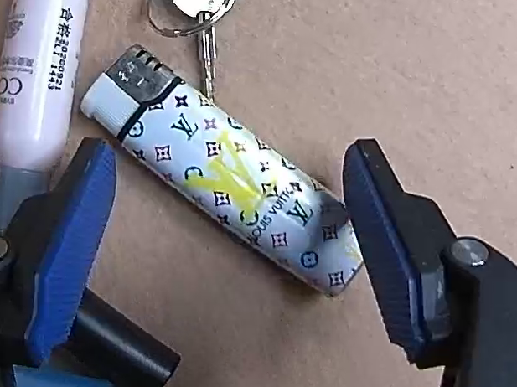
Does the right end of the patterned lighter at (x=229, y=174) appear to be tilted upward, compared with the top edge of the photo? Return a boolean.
False

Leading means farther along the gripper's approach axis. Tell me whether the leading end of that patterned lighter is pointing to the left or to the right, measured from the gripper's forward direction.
Left

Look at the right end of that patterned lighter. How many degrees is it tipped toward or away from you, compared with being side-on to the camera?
1 degree away

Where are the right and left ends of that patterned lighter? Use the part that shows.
(x=358, y=270) and (x=104, y=70)

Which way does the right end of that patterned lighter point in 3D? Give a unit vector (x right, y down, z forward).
[0.78, 0.62, 0.09]

